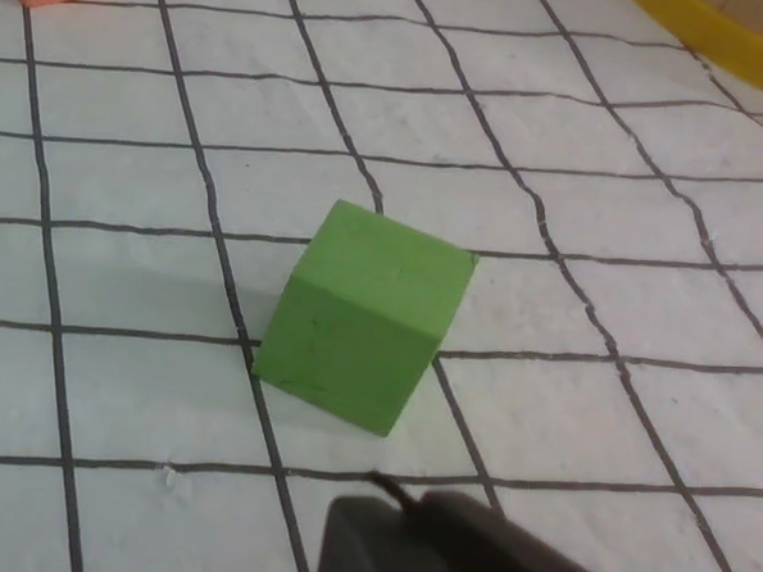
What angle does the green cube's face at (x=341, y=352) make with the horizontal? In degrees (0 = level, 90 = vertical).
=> 89°.
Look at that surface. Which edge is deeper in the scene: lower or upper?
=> Lower.
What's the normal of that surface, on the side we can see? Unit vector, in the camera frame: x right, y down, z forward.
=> (-0.27, 0.55, -0.79)
